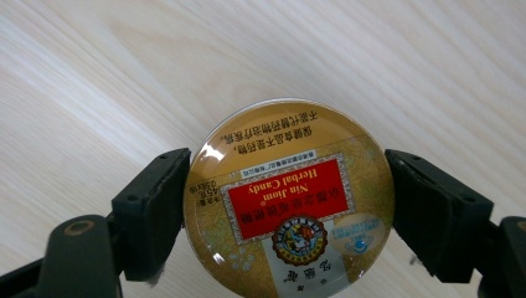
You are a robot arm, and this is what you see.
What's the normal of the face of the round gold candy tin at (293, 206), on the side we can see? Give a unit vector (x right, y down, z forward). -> (0.05, 0.12, -0.99)
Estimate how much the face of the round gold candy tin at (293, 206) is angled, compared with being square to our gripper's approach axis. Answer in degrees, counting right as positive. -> 2
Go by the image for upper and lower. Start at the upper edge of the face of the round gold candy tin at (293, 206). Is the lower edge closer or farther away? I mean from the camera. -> farther away
